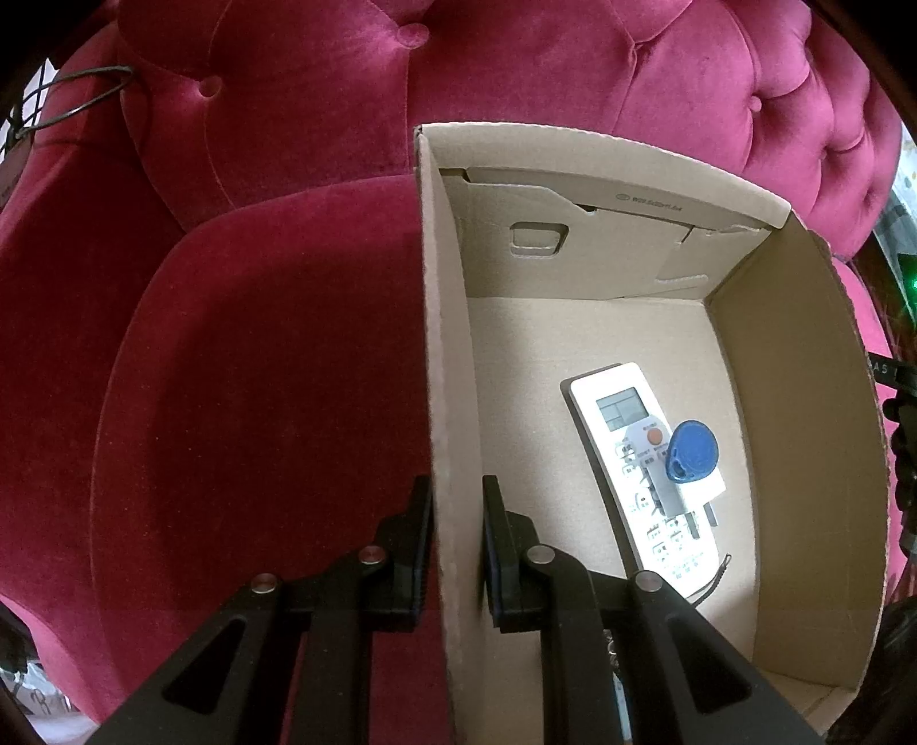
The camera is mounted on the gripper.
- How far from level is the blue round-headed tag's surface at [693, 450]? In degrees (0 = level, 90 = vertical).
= 8°
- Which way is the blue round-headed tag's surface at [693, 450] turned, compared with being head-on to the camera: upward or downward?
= Up
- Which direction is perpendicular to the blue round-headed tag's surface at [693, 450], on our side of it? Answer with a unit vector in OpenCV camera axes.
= [-0.11, -0.51, -0.85]
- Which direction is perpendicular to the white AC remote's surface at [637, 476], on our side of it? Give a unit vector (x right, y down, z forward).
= [-0.03, -0.46, -0.88]
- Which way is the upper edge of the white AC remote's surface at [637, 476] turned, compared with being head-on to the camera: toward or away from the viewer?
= Away
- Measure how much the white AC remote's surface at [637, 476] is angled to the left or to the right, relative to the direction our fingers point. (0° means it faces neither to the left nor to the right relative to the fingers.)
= Left by 4°
